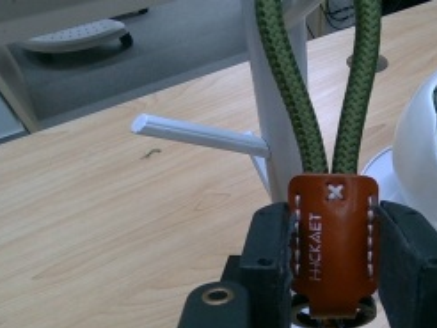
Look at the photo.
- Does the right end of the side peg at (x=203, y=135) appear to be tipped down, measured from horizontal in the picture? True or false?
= True.
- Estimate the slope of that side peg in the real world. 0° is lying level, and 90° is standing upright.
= 34 degrees.
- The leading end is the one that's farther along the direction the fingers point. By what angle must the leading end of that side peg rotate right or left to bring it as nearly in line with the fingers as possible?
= Turn it left by 46 degrees.
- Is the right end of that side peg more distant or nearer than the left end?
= More distant.
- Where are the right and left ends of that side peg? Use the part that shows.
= (x=270, y=146) and (x=131, y=123)
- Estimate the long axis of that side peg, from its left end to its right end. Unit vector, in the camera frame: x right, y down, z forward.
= [0.83, 0.09, 0.56]
